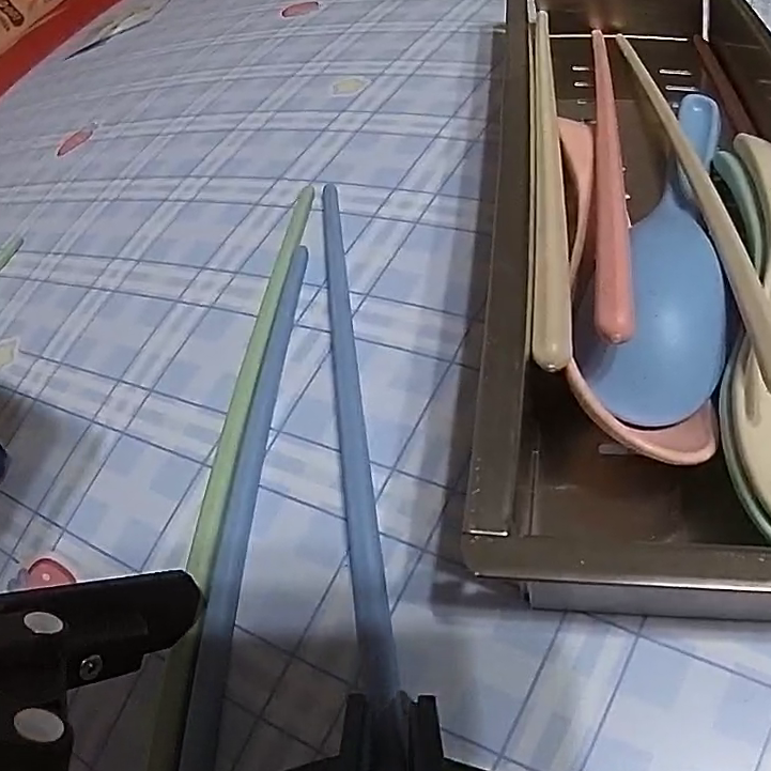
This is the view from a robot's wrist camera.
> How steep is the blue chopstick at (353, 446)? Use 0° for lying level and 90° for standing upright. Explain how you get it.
Ends: lower (382, 710); upper (327, 184)
Axis, upper to lower (right, down, forward): (0.11, 0.78, -0.62)
Up: (-0.24, -0.58, -0.78)
Result: 0 degrees.
